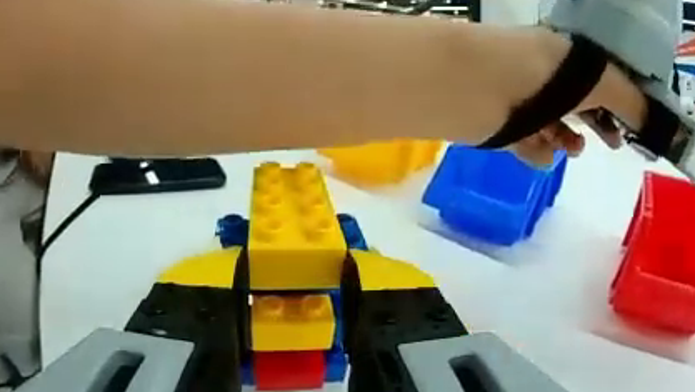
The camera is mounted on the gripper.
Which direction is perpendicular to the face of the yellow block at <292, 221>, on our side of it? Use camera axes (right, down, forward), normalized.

x=0.08, y=-0.84, z=-0.54

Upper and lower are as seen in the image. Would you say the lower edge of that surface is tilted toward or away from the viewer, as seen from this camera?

Toward

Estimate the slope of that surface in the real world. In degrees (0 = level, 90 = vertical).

7°

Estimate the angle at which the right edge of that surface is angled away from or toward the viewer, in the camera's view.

Away by 2°

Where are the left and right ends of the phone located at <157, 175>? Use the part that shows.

<89, 176> and <225, 172>

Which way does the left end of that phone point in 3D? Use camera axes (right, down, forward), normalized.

x=-0.86, y=0.14, z=-0.49

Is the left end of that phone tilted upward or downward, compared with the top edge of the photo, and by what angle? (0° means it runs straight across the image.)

Down by 2°

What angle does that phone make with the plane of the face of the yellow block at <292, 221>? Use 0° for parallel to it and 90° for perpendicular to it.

4°

